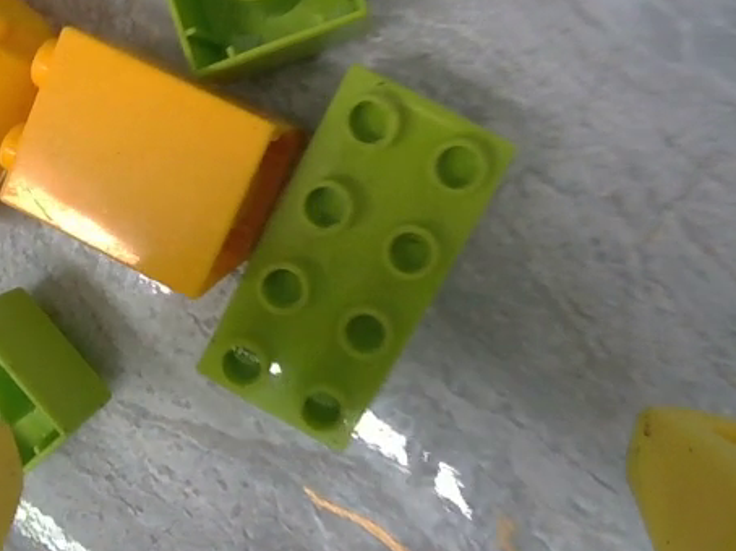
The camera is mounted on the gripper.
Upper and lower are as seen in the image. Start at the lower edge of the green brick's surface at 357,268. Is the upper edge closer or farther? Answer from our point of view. Closer
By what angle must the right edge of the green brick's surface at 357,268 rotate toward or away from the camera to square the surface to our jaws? Turn it 7 degrees away from the camera
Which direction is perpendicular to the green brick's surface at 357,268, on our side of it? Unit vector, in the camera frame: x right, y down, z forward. (-0.05, 0.19, -0.98)
